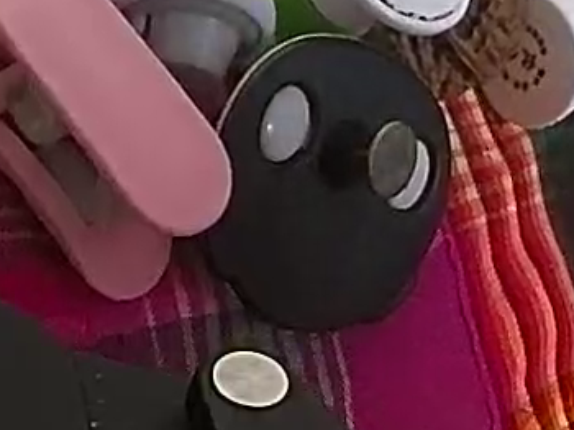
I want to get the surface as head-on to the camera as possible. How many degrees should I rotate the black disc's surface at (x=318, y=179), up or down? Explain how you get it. Normal (right, down, forward): [0.57, 0.08, -0.82]
Result: Turn it up by 3 deg.
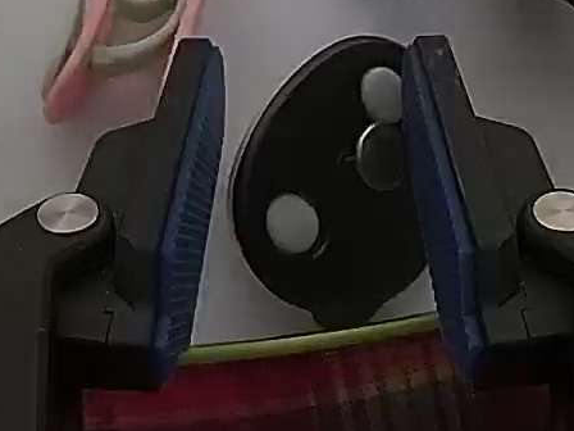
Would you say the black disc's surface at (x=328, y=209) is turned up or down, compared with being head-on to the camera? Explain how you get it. Normal (right, down, forward): [0.20, 0.40, -0.89]
Result: Down.
